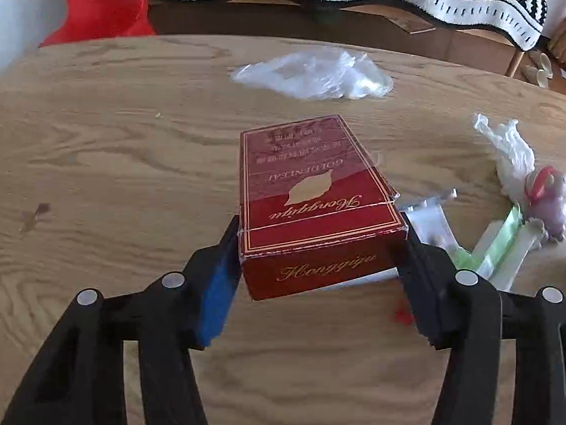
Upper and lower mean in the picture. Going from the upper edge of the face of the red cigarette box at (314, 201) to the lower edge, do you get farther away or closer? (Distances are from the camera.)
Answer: Closer
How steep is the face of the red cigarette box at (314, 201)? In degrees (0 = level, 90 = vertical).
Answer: 22°
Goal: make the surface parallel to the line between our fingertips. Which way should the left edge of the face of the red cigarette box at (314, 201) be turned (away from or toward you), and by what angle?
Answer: Turn it toward me by 5°
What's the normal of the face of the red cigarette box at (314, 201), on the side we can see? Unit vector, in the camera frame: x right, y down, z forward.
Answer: x=-0.15, y=-0.72, z=-0.68
